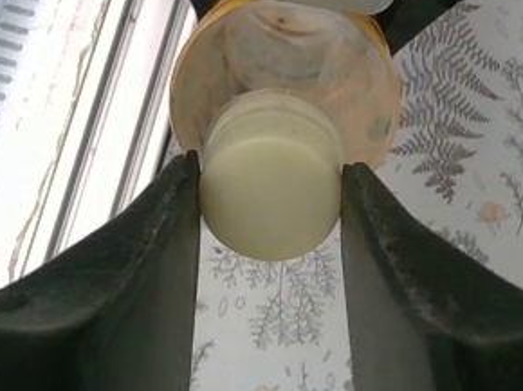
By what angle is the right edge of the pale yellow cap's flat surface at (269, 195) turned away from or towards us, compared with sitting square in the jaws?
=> 3° away
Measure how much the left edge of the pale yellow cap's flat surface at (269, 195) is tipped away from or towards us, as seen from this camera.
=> 2° towards
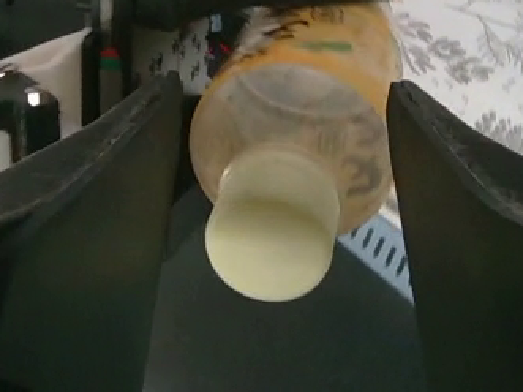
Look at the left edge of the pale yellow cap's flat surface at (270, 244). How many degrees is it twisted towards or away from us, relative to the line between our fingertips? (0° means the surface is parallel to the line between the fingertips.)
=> 4° away
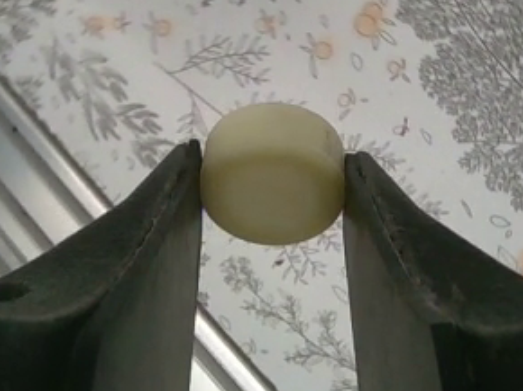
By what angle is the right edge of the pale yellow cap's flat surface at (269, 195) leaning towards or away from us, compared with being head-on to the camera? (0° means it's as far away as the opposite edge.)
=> 1° towards
